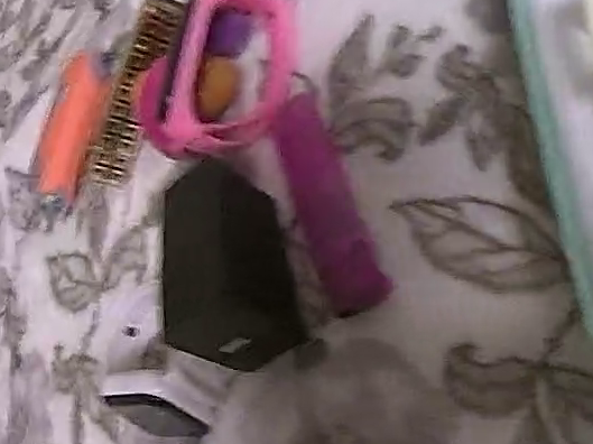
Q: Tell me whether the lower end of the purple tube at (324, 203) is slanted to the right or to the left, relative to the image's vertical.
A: right
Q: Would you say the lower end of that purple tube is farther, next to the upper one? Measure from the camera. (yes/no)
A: no
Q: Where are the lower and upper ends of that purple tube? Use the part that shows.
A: (365, 309) and (291, 94)
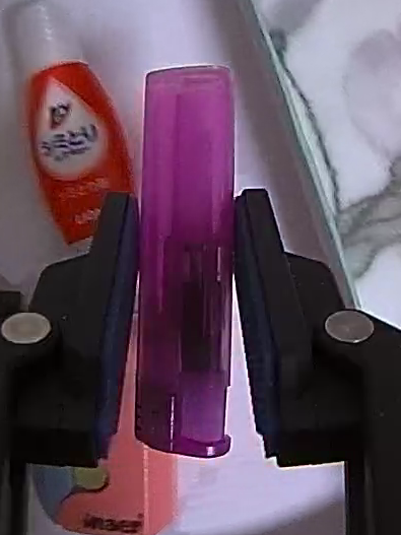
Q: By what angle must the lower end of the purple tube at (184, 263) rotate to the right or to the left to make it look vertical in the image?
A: turn it right by 3°
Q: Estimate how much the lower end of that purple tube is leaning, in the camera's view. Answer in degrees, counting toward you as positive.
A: -4
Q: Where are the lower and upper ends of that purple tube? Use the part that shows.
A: (175, 459) and (192, 65)
